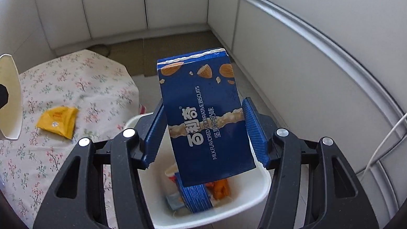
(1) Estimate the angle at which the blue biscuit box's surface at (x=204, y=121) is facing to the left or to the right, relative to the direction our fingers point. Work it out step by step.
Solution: Normal (right, down, forward): x=0.04, y=0.01, z=-1.00
Fingers: x=0.01, y=-0.55, z=0.83
Result: to the right by 3 degrees
